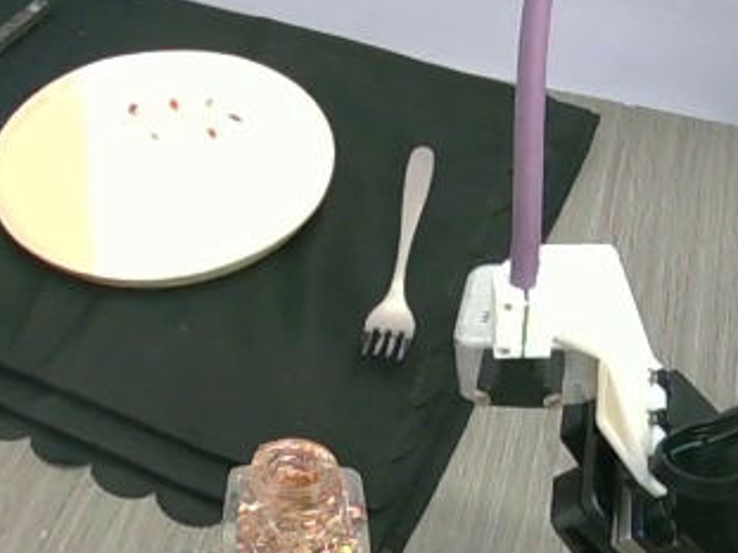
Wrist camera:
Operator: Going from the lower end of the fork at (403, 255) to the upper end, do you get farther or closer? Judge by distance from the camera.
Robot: farther
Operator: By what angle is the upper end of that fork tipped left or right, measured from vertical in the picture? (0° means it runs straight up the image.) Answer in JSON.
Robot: {"direction": "right", "degrees": 11}
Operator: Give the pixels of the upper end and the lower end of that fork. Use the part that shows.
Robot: (424, 147) and (384, 358)
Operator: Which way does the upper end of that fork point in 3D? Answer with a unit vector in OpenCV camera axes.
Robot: (0.15, -0.69, 0.70)
